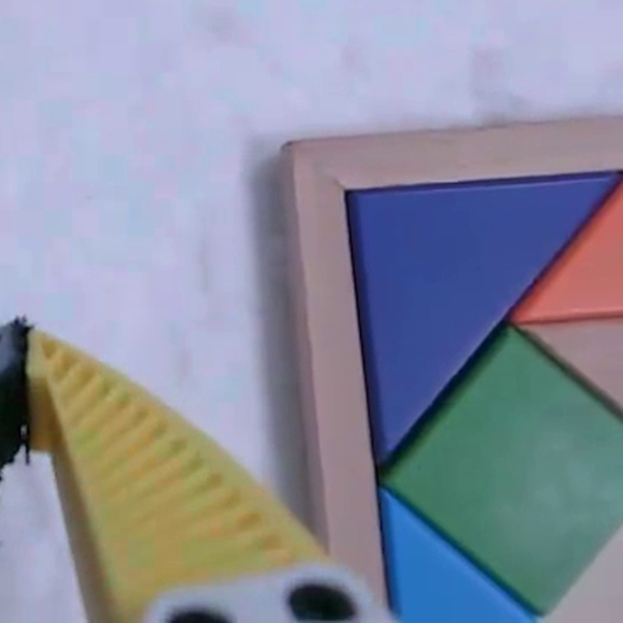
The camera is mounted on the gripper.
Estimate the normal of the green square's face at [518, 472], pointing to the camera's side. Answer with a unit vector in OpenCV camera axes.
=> x=0.26, y=0.06, z=-0.96
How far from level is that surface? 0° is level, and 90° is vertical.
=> 1°
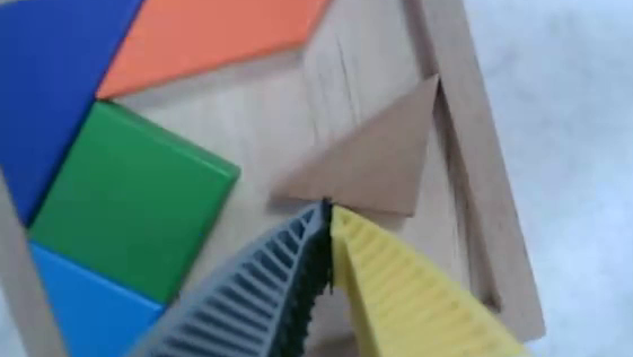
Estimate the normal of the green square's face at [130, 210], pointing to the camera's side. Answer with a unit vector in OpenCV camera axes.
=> x=-0.01, y=0.20, z=-0.98
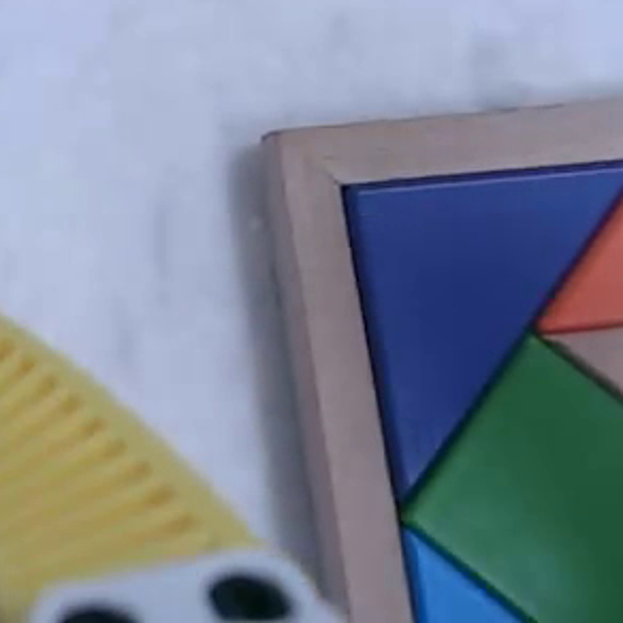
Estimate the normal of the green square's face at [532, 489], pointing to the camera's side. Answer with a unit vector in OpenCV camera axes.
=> x=0.37, y=0.02, z=-0.93
